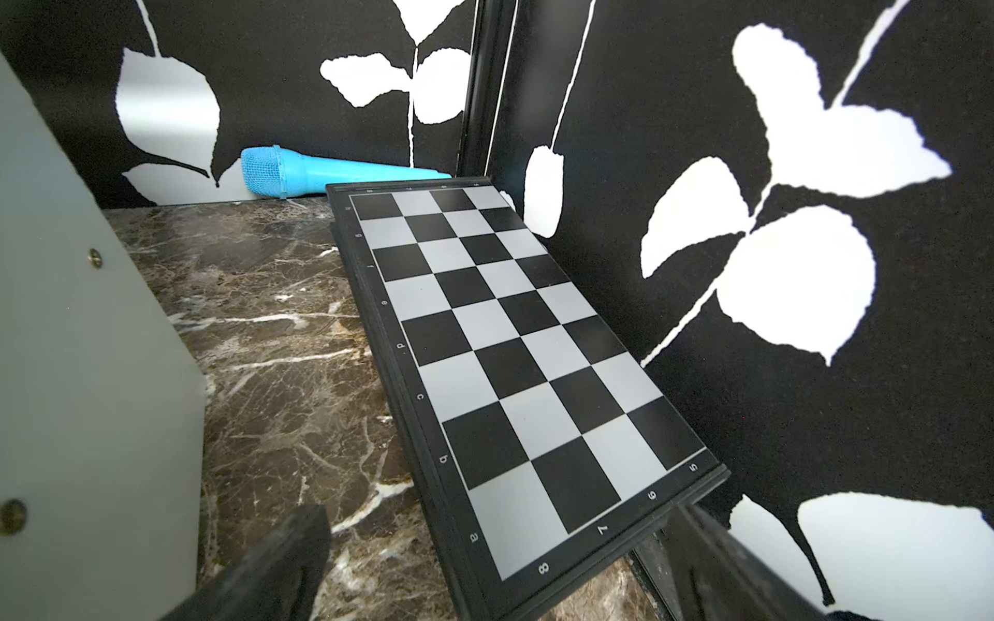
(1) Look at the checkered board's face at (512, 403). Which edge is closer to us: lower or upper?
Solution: lower
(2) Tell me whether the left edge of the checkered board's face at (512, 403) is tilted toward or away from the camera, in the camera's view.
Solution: toward
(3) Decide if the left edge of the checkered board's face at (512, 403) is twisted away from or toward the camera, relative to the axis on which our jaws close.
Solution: toward
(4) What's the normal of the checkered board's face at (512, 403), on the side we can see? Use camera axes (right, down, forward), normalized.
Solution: x=0.21, y=-0.69, z=-0.69
